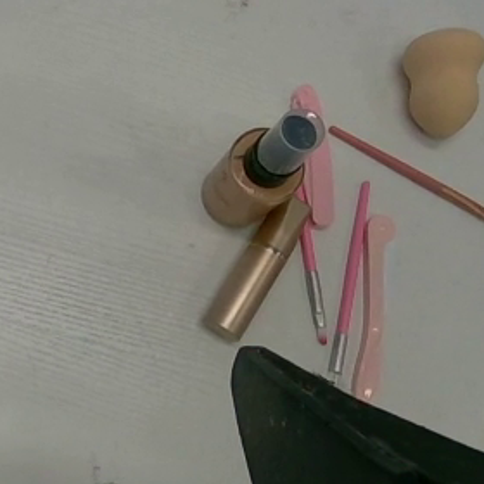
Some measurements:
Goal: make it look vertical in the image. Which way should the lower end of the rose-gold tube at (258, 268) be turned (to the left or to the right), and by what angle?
turn it 31 degrees to the right
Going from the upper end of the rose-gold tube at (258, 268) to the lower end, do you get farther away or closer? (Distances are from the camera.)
closer
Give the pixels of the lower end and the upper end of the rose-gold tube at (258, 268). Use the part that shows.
(218, 335) and (300, 200)
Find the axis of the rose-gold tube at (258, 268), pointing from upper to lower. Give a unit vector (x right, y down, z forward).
[-0.49, 0.82, -0.29]
